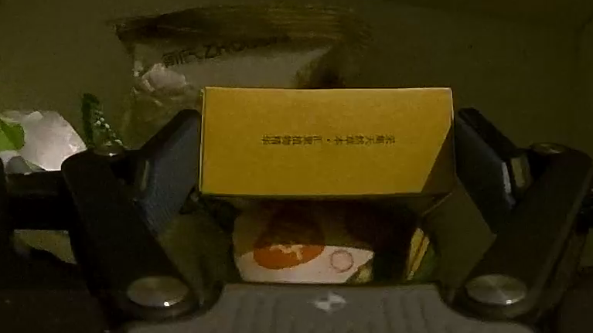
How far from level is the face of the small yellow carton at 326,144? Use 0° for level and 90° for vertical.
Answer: 17 degrees
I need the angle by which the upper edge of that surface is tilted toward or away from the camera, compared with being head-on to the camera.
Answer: 4 degrees toward the camera
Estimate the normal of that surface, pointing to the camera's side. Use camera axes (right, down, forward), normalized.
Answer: x=-0.01, y=0.11, z=-0.99
